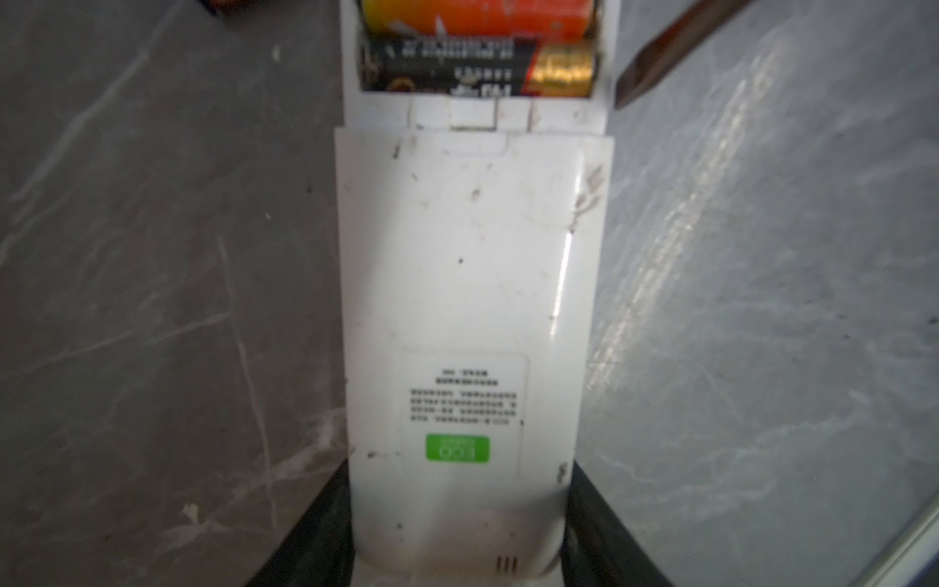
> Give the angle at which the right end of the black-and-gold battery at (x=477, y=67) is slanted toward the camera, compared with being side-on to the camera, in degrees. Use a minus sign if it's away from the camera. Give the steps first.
Ends: right (x=595, y=70); left (x=360, y=64)
Axis, left to right (right, down, forward): [1.00, 0.05, -0.01]
Result: 1
